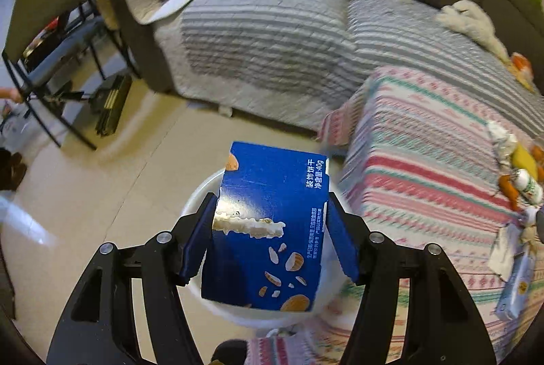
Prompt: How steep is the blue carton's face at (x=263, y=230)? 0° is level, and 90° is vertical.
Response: 8 degrees

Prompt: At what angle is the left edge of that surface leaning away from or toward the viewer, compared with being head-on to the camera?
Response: toward by 1 degree

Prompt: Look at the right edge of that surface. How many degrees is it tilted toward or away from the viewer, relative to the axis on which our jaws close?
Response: away by 2 degrees

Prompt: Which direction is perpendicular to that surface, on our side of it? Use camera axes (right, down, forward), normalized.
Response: [0.05, -0.28, -0.96]

